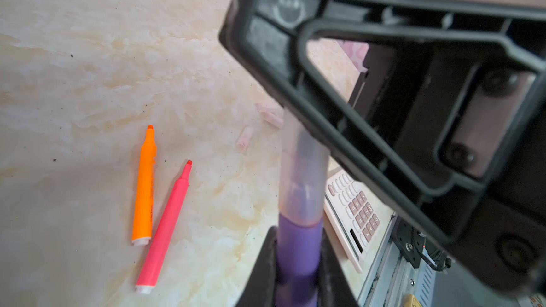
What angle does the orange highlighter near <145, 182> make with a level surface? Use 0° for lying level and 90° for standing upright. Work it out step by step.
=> Ends: upper <150, 124>; lower <140, 246>
Axis, lower to upper (right, down, forward): (-0.21, -0.91, 0.36)
Up: (0.48, -0.41, -0.78)
Result: 1°.
